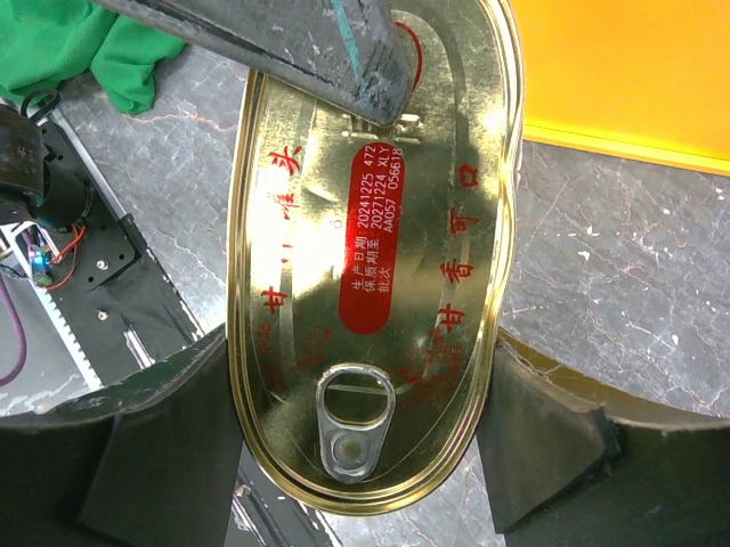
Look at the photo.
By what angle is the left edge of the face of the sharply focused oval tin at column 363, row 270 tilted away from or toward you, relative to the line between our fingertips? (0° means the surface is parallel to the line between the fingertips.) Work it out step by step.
Normal (right, down, forward): [-0.07, 0.08, -0.99]
Line between the fingertips: [1.00, 0.00, 0.01]
Result: away by 4 degrees

